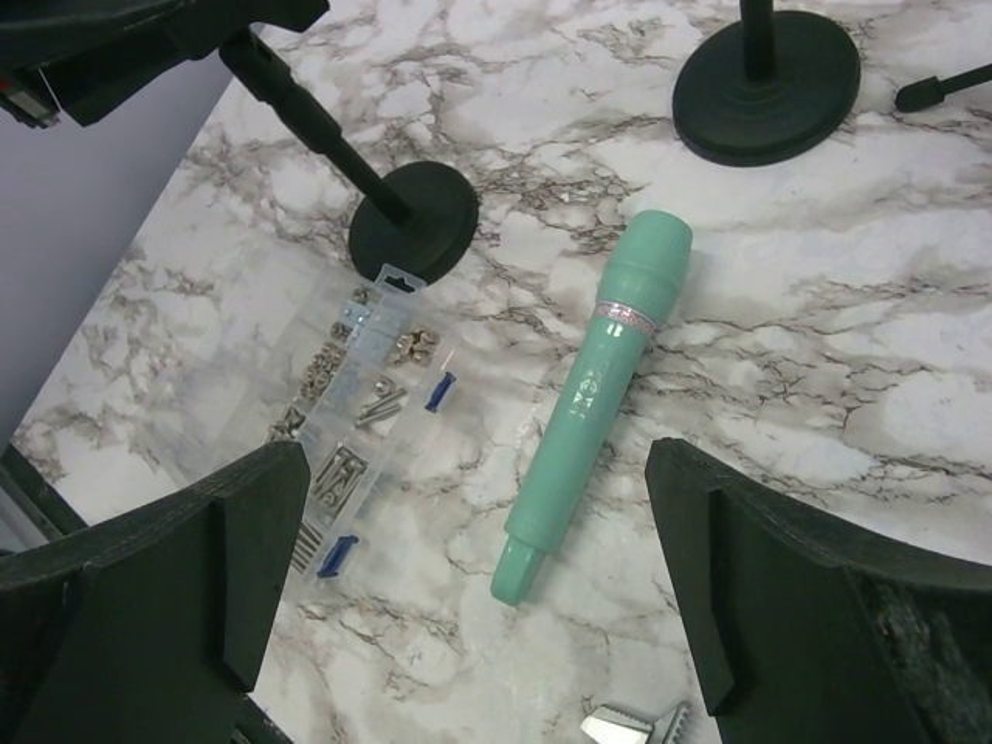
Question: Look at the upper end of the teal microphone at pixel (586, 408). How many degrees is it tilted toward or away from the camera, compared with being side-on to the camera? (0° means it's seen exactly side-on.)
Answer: 5 degrees away

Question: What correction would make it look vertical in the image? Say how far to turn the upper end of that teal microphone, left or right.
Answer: turn it 22 degrees left

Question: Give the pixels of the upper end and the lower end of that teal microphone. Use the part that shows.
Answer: (665, 212) and (506, 603)

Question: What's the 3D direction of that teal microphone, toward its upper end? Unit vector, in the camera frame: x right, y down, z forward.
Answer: [0.39, -0.92, 0.08]

